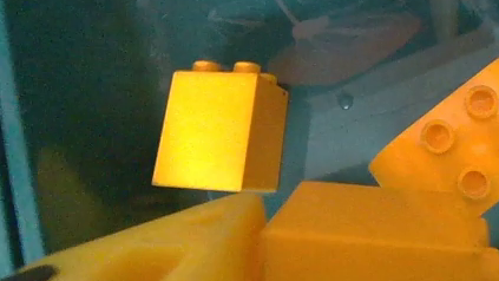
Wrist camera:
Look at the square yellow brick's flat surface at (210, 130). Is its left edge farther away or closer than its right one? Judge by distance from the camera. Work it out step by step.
Normal (right, down, forward): [-0.44, -0.11, -0.89]
Result: Farther away.
